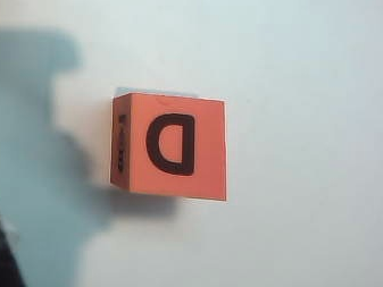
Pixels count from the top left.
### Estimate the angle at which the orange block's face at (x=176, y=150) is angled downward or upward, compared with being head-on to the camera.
down by 1 degree

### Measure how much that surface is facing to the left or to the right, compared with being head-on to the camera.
right by 17 degrees

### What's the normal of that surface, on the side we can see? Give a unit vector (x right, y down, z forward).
[0.32, 0.00, -0.95]

